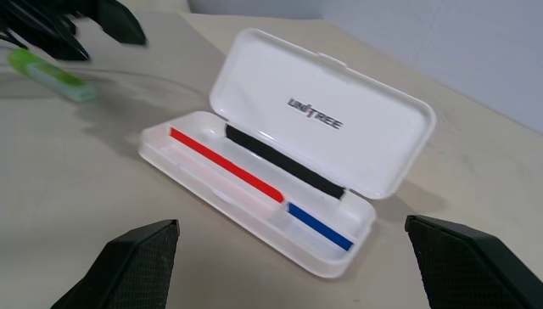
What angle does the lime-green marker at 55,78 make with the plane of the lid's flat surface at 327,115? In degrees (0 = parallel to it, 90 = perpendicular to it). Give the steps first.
Ends: right 94,98; left 8,54
Axis, left to right (right, down, forward): [0.87, 0.43, -0.25]
Other normal: [-0.39, -0.04, -0.92]
Result: 7°.
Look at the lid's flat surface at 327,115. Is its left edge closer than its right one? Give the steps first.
Normal (right, down, forward): [-0.39, -0.04, -0.92]
Result: No.
